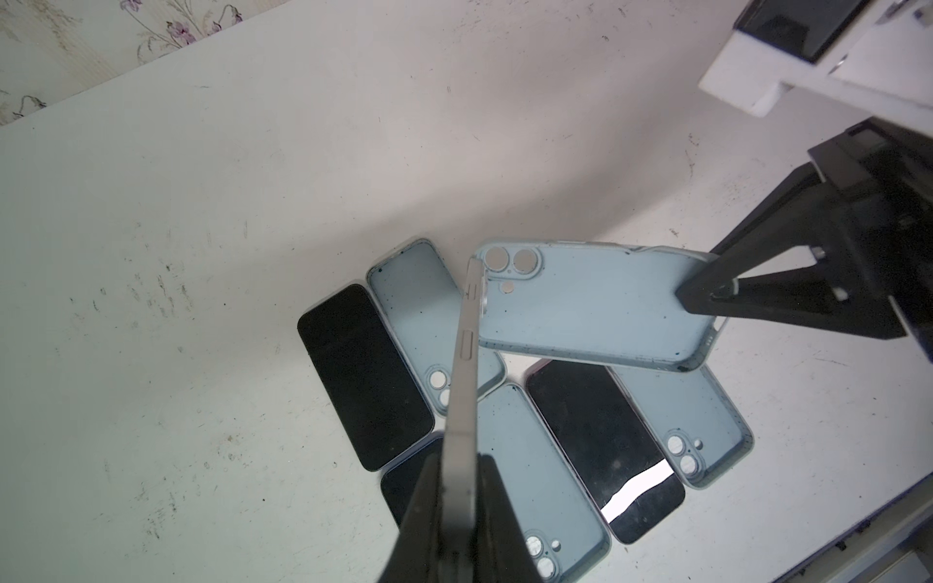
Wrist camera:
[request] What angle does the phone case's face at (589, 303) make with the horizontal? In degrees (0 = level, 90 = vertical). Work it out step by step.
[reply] Normal (right, down, forward): [-0.05, 0.44, -0.90]
Up: [0.01, -0.19, -0.98]
Result: 37 degrees
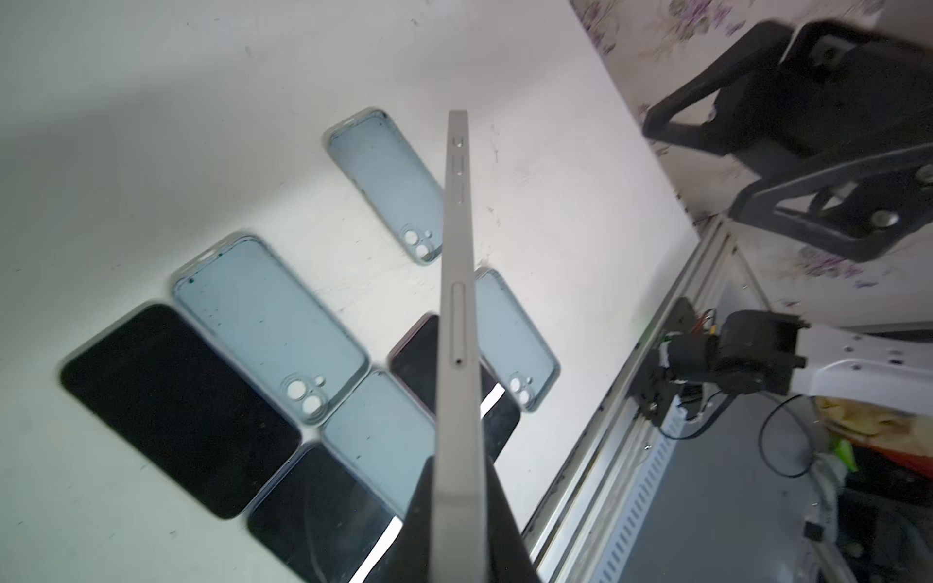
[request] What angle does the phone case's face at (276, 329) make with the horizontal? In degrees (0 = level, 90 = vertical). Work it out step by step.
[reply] Normal (right, down, forward): [0.46, -0.14, -0.88]
Up: [0.46, -0.15, -0.87]
Result: 1 degree
